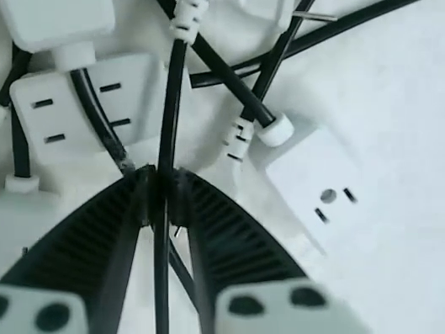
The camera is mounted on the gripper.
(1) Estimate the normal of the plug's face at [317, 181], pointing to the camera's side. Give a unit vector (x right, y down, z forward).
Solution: x=0.25, y=0.30, z=-0.92
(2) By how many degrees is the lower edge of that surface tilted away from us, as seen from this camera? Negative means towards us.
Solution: 21
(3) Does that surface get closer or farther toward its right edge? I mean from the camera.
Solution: farther
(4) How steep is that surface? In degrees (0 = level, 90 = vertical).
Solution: 6 degrees
